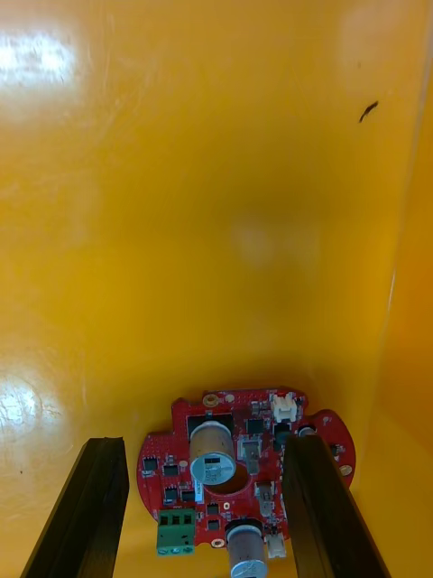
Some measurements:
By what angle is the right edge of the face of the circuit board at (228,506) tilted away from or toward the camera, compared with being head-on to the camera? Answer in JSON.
{"direction": "away", "degrees": 5}
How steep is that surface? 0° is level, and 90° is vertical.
11 degrees
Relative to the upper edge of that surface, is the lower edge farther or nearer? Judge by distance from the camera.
farther
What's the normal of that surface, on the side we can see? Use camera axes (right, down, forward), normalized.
x=0.04, y=0.32, z=-0.95
